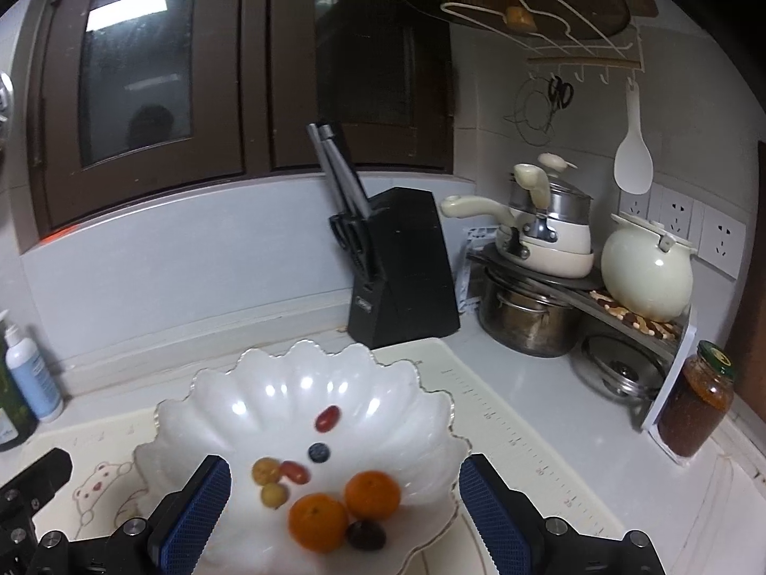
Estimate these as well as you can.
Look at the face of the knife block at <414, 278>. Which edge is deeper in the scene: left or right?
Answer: Right
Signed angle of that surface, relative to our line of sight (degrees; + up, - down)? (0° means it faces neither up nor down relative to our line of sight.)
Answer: -22
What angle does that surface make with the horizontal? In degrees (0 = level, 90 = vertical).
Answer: 90 deg
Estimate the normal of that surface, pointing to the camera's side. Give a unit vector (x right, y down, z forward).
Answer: [0.49, 0.33, -0.81]
